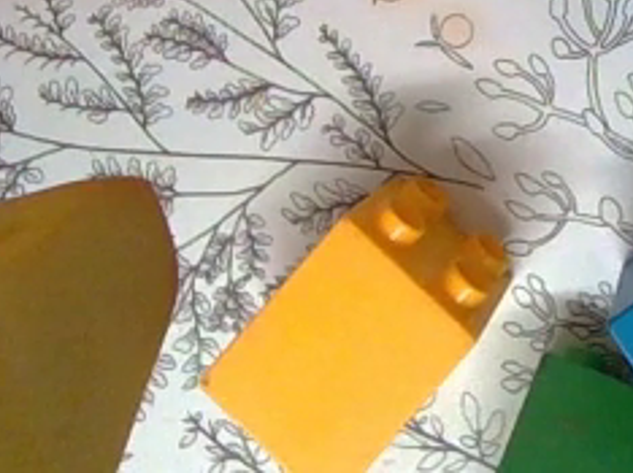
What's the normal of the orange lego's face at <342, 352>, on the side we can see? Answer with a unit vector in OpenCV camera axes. x=-0.34, y=0.25, z=-0.91
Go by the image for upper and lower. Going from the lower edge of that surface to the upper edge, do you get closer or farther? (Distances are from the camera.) Closer.
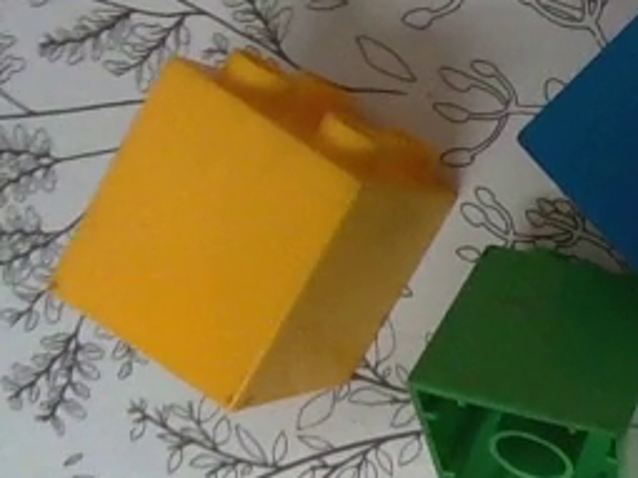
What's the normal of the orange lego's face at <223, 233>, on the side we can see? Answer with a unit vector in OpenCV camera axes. x=-0.49, y=0.00, z=-0.87
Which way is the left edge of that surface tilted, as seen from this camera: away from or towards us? Away.
